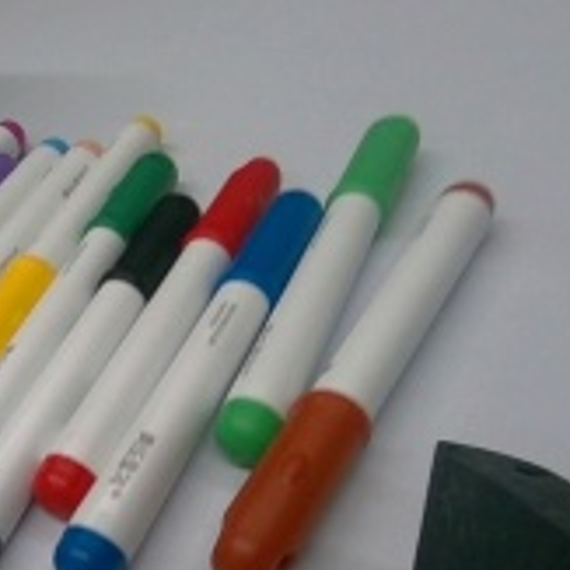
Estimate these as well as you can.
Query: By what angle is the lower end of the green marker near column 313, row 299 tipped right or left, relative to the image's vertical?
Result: left by 27°
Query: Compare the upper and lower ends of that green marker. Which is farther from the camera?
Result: upper
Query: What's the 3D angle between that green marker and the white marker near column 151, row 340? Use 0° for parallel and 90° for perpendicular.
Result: 1°
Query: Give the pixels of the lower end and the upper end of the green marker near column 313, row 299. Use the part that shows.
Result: column 232, row 459 and column 405, row 117
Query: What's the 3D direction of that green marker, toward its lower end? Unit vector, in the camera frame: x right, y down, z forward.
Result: (-0.30, 0.59, -0.75)
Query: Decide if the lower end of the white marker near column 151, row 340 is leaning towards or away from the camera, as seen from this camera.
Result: towards
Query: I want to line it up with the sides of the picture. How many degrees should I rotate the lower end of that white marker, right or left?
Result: turn it right by 33°
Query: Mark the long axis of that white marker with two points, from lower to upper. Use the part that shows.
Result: column 42, row 507 and column 269, row 160
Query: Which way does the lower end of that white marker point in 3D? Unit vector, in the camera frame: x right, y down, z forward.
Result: (-0.31, 0.60, -0.74)
